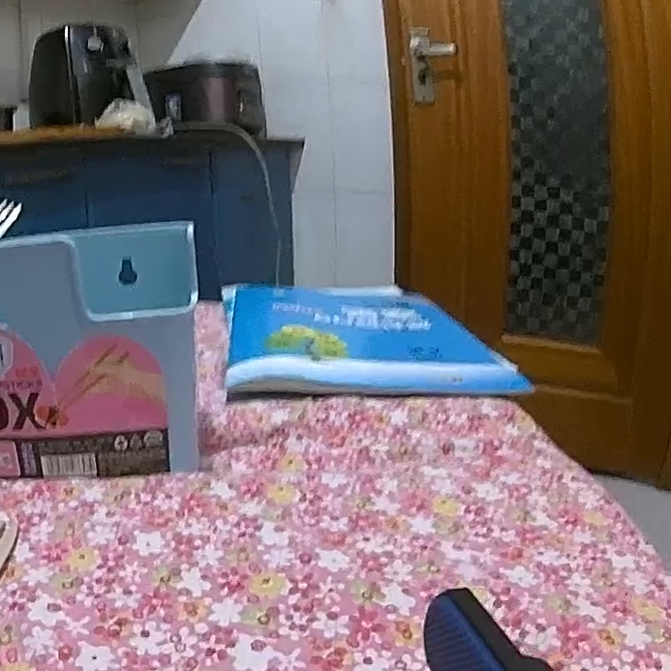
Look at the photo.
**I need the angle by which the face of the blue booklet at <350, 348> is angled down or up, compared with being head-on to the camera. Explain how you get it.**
Normal (right, down, forward): x=0.08, y=-0.96, z=-0.25
Result: 74° up.

